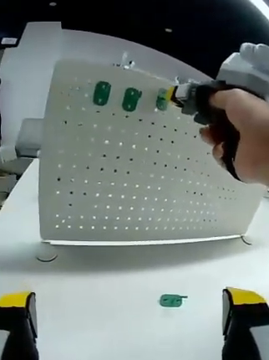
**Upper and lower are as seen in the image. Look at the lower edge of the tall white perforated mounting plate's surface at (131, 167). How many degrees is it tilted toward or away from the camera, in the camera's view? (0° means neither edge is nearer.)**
17 degrees away

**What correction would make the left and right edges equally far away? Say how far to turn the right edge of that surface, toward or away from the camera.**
turn it 18 degrees toward the camera

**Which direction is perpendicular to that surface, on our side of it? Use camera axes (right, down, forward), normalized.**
[0.32, 0.35, -0.88]

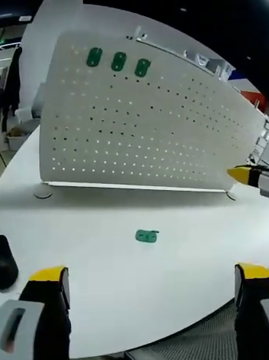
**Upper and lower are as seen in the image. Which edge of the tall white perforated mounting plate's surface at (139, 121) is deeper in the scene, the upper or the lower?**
lower

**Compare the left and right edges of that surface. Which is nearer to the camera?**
left

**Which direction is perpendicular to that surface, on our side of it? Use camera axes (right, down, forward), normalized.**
[0.27, 0.56, -0.79]

